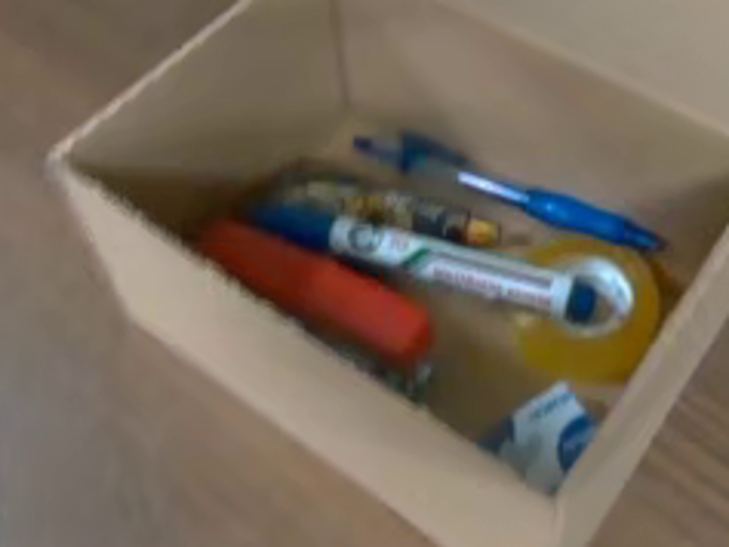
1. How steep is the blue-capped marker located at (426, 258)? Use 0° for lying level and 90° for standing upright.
2°
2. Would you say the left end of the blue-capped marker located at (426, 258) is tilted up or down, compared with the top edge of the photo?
up
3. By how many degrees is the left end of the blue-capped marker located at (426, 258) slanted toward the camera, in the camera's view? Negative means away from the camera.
-15
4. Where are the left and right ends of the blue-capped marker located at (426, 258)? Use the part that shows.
(252, 209) and (599, 306)
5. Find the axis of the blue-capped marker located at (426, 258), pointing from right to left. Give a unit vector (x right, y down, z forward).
[-0.91, -0.27, 0.30]
